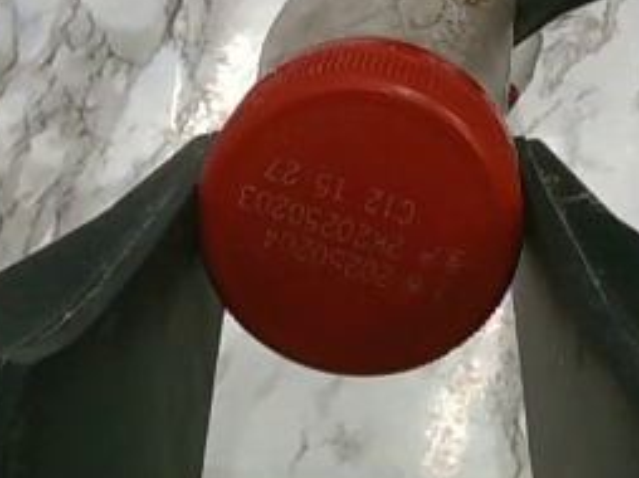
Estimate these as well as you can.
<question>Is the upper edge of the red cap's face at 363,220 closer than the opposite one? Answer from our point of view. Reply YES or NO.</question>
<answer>YES</answer>
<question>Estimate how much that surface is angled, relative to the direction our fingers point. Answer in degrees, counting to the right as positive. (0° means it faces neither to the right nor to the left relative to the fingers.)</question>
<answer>-4</answer>
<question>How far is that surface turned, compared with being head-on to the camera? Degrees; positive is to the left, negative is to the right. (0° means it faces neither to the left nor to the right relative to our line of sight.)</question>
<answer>6</answer>
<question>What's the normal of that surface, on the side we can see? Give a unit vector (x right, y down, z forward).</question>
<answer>[-0.14, 0.39, -0.91]</answer>
